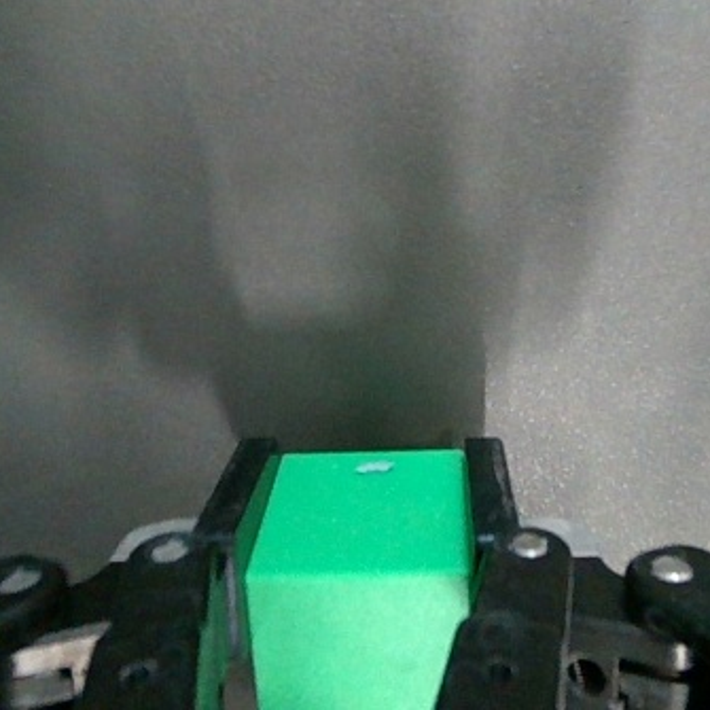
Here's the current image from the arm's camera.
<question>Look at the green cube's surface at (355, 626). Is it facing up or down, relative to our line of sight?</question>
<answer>down</answer>
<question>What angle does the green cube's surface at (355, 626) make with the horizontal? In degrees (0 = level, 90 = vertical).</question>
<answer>4°</answer>
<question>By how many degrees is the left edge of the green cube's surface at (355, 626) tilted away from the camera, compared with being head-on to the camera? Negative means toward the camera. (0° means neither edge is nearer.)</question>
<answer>6</answer>
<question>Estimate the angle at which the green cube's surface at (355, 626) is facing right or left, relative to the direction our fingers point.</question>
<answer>0°</answer>
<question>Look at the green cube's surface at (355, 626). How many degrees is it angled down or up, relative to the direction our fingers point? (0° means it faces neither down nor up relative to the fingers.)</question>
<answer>7° down</answer>
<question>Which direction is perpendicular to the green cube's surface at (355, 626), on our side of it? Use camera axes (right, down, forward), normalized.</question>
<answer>(-0.09, 0.37, -0.93)</answer>
